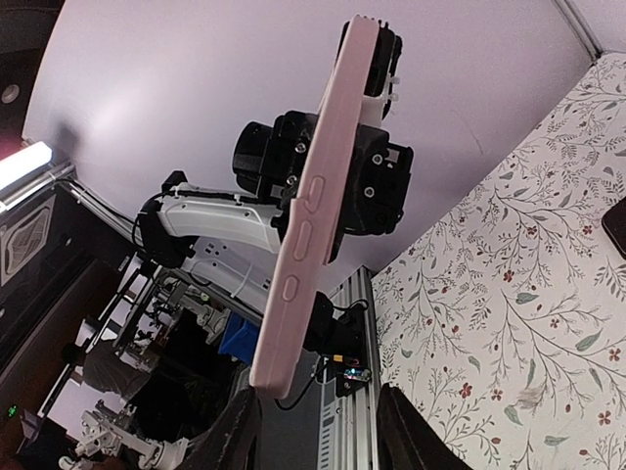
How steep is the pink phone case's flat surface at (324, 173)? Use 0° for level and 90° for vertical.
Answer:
78 degrees.
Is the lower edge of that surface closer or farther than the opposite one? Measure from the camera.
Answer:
Closer.
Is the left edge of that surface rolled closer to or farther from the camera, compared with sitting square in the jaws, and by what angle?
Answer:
11 degrees closer to the camera.
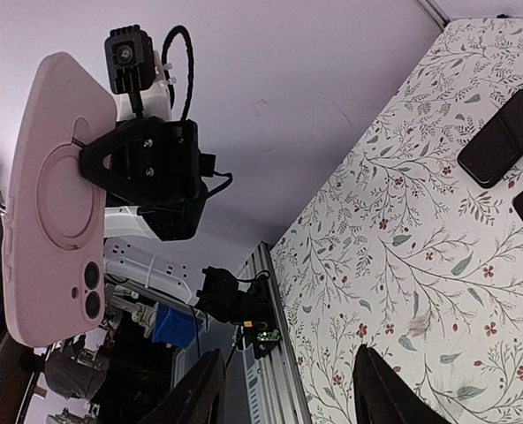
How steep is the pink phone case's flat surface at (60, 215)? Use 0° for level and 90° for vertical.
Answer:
40 degrees.
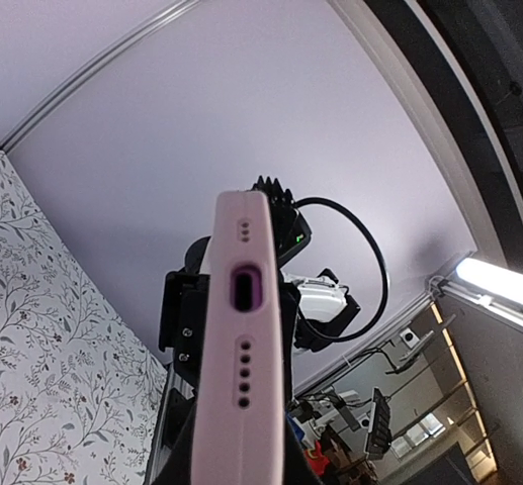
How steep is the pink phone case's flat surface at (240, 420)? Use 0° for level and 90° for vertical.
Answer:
66 degrees.
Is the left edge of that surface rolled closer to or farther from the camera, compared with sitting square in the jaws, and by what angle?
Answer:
0 degrees.
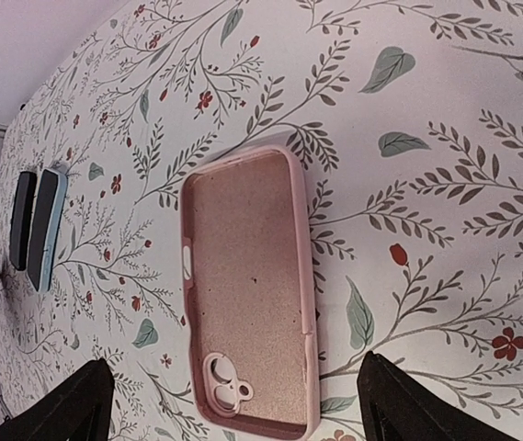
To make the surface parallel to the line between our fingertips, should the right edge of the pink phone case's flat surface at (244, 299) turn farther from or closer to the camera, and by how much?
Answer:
Turn it 36 degrees farther from the camera.
